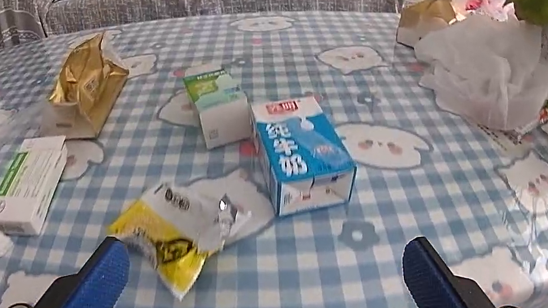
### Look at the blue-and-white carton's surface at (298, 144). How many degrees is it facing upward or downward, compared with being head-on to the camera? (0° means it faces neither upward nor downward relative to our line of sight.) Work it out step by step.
Normal (right, down, forward): [-0.01, -0.76, -0.65]
Result: Upward by 51°

